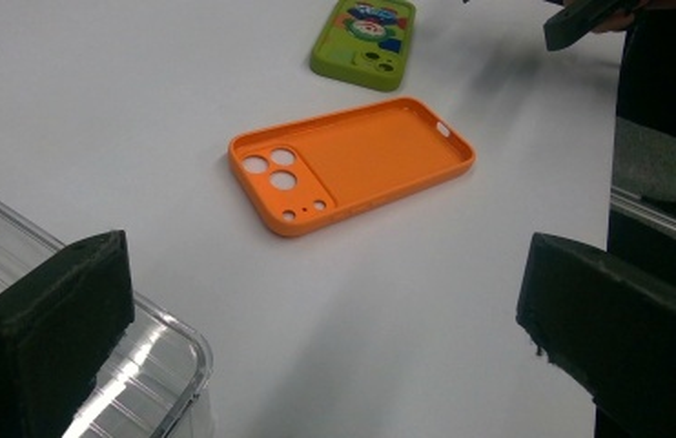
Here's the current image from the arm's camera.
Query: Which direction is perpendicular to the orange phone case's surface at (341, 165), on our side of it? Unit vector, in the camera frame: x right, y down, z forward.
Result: (0.21, -0.62, -0.76)
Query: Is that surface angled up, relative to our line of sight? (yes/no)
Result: yes
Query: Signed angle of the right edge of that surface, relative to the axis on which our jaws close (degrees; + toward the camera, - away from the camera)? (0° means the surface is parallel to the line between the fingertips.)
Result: -7
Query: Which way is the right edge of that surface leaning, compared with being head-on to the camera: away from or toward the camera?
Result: away from the camera
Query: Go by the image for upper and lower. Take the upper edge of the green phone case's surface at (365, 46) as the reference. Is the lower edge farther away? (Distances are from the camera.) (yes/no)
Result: no
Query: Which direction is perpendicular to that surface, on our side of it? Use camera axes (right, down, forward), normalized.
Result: (0.17, -0.63, -0.76)
